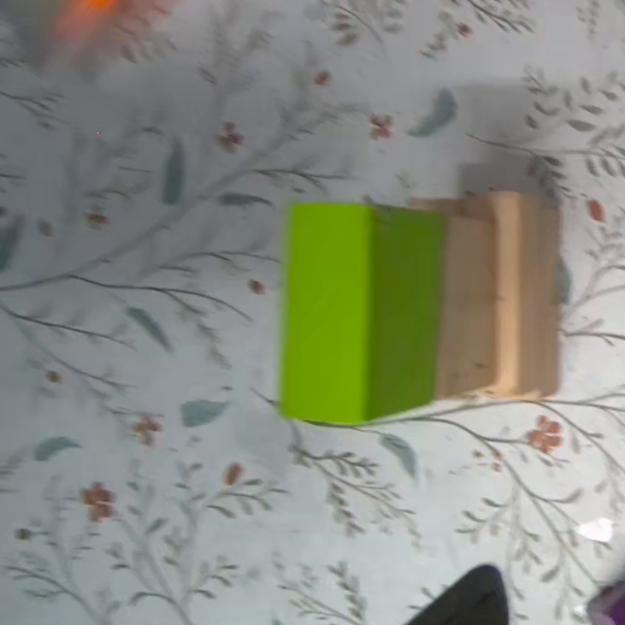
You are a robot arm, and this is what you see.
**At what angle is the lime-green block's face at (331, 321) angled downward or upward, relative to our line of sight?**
Down by 4 degrees.

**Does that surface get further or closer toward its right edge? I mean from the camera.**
Closer.

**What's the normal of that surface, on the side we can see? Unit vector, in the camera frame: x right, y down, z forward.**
(-0.76, 0.03, -0.65)

